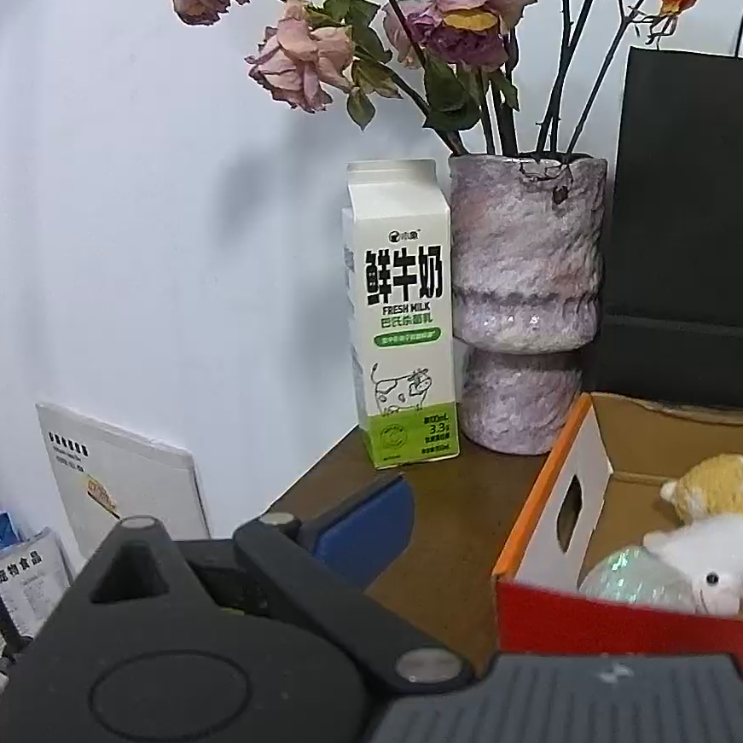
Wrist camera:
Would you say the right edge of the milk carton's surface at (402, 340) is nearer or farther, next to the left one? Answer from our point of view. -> farther
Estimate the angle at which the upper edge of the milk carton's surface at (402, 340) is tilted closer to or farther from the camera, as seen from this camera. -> 17 degrees closer
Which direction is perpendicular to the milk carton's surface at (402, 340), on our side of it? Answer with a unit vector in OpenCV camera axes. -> x=0.17, y=0.32, z=-0.93
